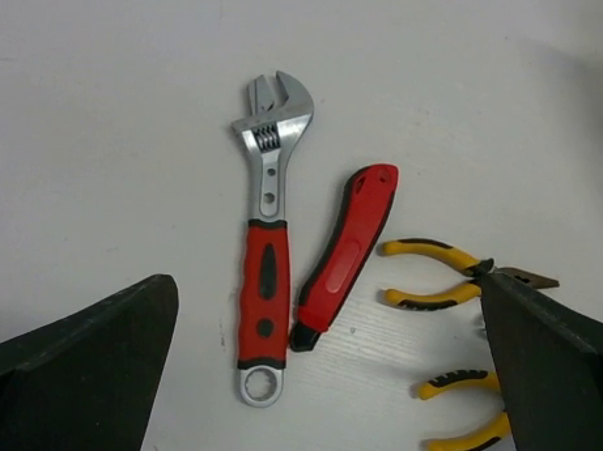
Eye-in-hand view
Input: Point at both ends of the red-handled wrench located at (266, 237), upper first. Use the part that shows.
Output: (272, 71) and (261, 406)
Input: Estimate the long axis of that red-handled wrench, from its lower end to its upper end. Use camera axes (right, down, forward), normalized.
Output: [0.02, -0.97, 0.25]
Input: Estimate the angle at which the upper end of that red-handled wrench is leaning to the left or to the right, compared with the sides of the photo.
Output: 2° to the right
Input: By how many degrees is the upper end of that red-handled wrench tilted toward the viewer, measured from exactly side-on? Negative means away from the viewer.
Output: -15
